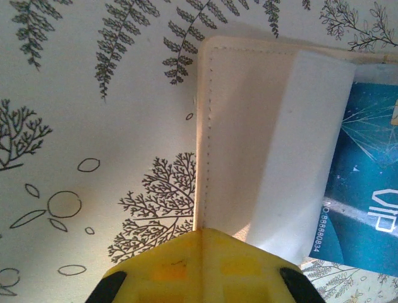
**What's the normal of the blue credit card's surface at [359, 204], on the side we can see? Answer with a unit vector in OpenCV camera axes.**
x=-0.39, y=0.10, z=-0.92

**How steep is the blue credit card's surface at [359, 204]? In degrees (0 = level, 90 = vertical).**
48 deg

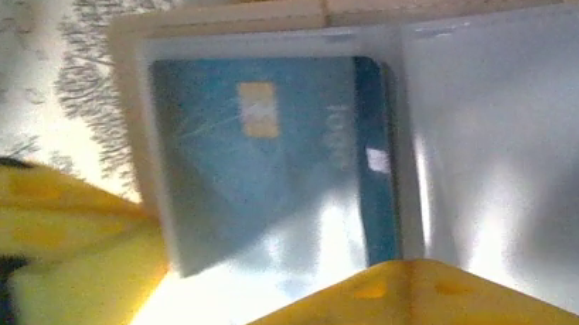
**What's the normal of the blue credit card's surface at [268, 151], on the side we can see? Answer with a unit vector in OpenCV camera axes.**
x=-0.60, y=0.32, z=-0.74

